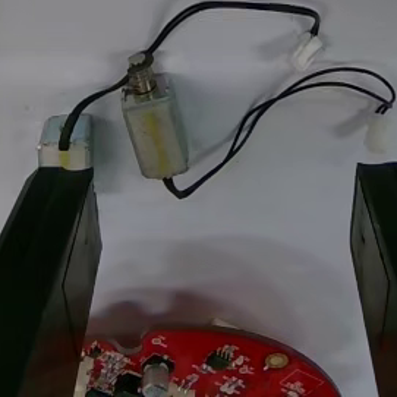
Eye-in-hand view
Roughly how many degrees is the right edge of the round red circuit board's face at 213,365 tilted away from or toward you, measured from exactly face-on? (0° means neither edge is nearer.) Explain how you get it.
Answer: Normal (right, down, forward): [0.02, 0.73, -0.69]
Result: 5 degrees away from me
